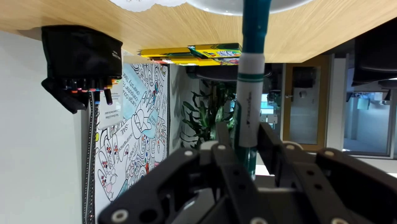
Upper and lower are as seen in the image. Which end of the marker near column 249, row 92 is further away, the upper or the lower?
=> Lower
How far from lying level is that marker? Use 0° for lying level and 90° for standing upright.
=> 82°
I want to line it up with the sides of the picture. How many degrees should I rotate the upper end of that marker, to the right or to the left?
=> Turn it 5° left
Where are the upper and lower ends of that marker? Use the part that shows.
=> column 257, row 0 and column 243, row 177
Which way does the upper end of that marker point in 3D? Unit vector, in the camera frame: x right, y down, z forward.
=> x=0.02, y=-0.97, z=-0.24
